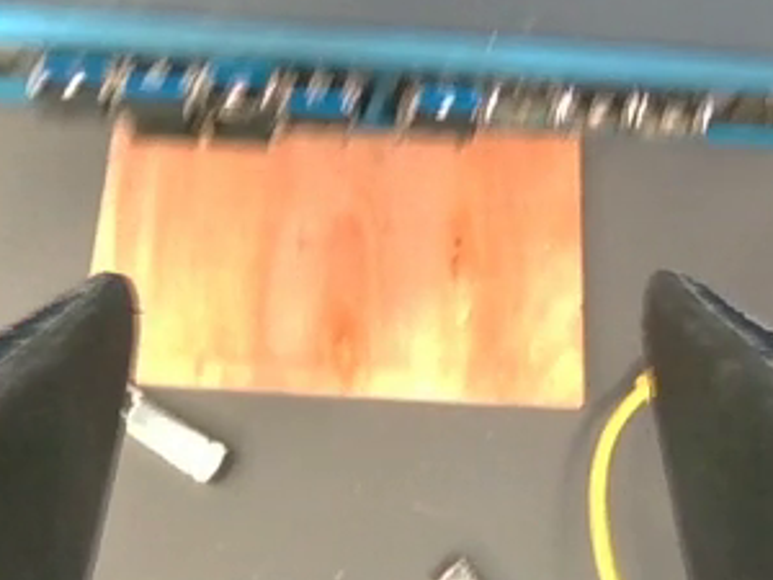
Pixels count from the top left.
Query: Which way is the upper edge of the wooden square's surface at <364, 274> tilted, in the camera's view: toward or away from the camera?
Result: Away
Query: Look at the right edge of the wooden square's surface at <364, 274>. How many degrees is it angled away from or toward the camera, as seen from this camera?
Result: 3 degrees away
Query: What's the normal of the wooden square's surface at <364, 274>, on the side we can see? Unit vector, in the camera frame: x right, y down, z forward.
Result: [0.07, -0.22, -0.97]
